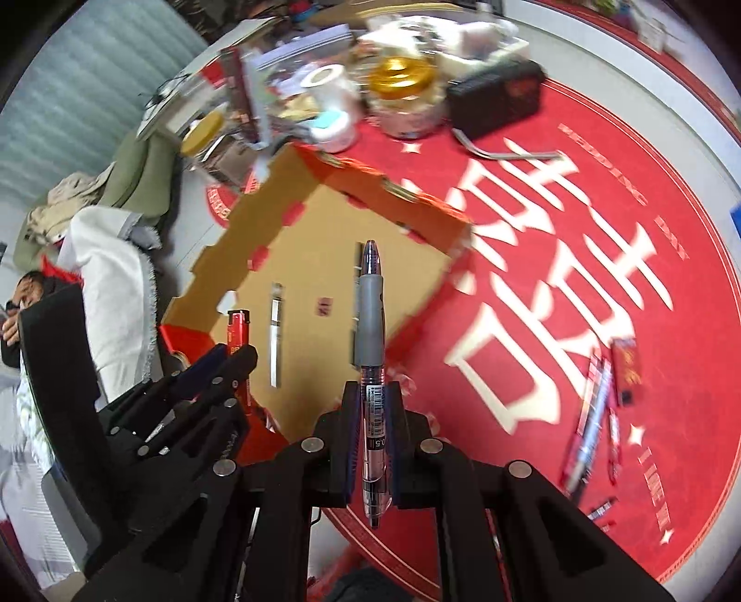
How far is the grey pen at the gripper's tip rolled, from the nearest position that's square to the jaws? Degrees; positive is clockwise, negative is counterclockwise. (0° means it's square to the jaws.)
-2
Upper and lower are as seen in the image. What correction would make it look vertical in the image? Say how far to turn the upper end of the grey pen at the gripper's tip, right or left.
Turn it 2 deg right.
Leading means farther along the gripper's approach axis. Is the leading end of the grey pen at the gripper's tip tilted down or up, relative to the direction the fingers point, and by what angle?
64 deg up.
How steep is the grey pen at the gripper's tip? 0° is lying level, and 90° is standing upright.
3 deg.
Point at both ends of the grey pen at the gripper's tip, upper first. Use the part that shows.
x=367, y=240 and x=378, y=528
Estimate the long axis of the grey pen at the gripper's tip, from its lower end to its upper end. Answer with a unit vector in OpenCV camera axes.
(-0.03, -0.97, 0.24)
